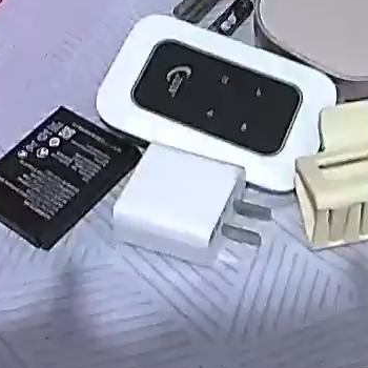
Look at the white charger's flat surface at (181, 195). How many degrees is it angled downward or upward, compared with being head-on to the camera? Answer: up by 38 degrees
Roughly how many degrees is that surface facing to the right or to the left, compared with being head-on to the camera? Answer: left by 3 degrees
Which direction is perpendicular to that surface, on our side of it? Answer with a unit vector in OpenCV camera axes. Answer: [-0.04, -0.62, -0.78]
